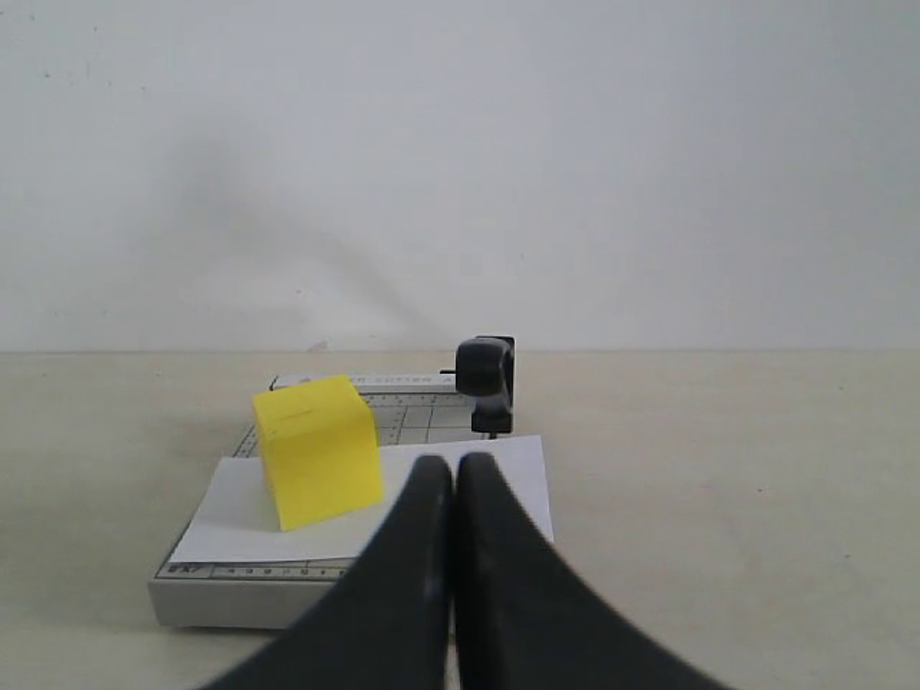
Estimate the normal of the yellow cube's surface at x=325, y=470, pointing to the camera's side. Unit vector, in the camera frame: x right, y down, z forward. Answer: [0.41, 0.37, -0.83]
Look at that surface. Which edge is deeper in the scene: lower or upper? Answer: The lower edge.
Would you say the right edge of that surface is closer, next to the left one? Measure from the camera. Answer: No.
